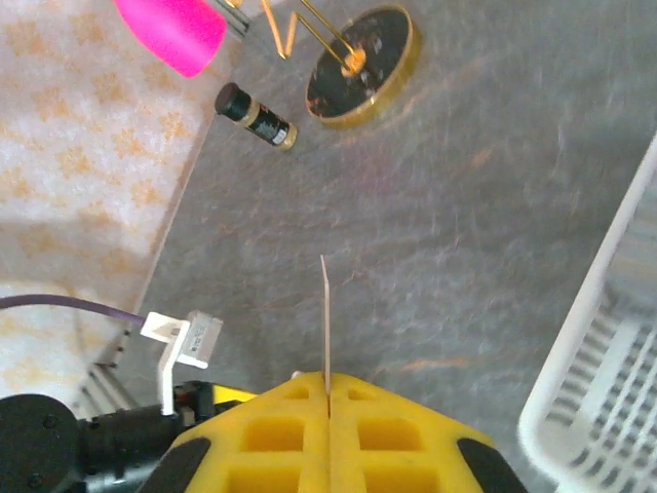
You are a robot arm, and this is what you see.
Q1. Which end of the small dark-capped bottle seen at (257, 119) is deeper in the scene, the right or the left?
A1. The right end.

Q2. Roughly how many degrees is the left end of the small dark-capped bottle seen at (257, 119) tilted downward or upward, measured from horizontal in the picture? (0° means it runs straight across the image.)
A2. Upward by 33 degrees.

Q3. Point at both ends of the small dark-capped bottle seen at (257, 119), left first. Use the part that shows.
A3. (218, 93) and (293, 142)

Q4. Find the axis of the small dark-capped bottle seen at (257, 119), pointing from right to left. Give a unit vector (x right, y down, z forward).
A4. [-0.66, -0.30, -0.69]

